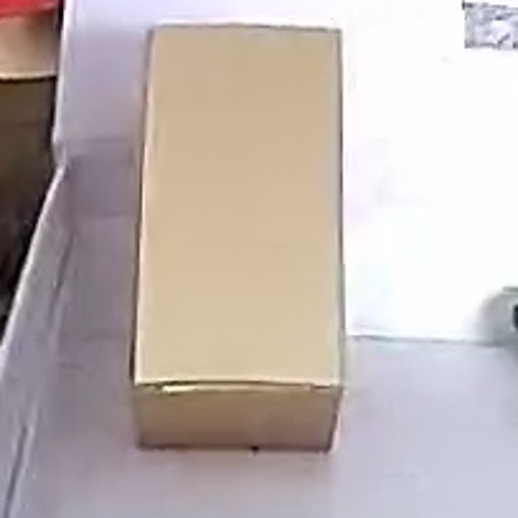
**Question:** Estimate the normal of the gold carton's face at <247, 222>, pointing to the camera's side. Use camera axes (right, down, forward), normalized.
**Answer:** x=0.00, y=-0.46, z=-0.89

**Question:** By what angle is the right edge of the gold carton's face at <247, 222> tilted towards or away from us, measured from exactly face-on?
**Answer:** 0°

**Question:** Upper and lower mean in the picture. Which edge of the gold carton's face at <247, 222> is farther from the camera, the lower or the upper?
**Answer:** upper

